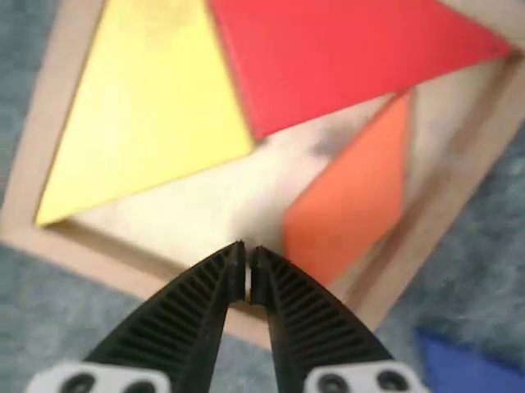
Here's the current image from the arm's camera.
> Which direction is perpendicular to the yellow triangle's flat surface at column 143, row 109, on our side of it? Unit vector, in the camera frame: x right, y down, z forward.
x=-0.02, y=0.33, z=-0.95
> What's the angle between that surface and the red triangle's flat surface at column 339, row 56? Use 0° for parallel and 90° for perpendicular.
1 degree
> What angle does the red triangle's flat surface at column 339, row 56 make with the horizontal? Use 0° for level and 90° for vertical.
1 degree
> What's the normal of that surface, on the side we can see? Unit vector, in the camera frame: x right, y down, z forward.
x=-0.01, y=0.33, z=-0.94
